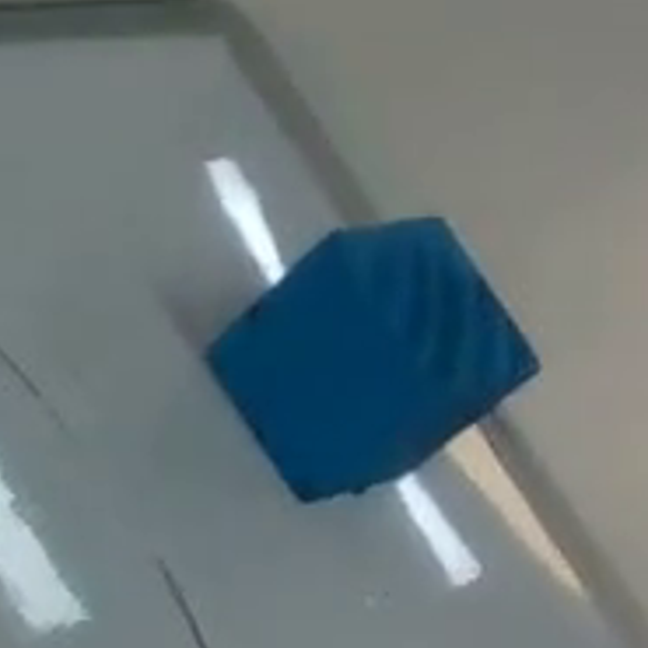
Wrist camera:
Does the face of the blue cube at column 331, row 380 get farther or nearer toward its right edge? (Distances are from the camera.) Nearer
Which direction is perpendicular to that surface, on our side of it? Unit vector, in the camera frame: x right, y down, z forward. [-0.53, 0.17, -0.83]
